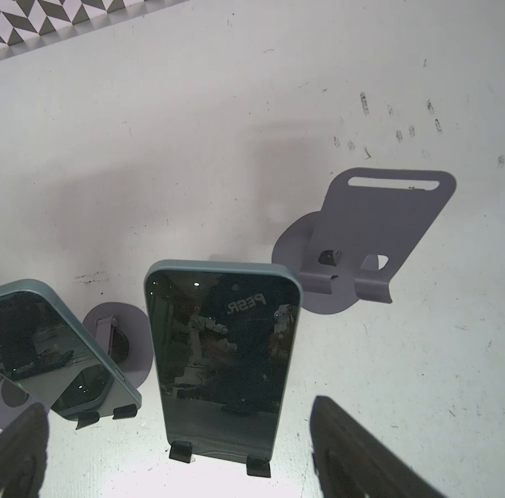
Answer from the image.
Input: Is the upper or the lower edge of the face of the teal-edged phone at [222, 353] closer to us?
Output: The upper edge.
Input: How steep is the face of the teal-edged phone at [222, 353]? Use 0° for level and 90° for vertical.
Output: 39 deg.
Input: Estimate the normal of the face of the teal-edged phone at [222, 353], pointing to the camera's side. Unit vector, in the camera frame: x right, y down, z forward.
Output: [0.06, 0.45, -0.89]
